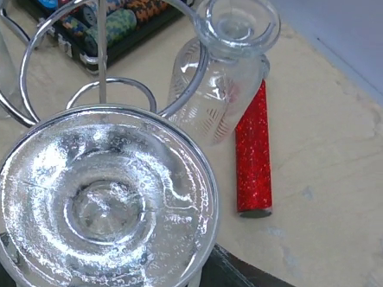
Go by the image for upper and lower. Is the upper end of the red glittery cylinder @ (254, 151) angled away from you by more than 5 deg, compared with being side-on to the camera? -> yes
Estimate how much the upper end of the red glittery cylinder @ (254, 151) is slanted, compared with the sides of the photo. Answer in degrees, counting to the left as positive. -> -2
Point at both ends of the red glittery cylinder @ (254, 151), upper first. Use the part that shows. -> (256, 81) and (251, 217)
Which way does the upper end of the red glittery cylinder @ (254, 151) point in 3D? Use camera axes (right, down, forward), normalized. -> (0.08, -0.88, 0.47)
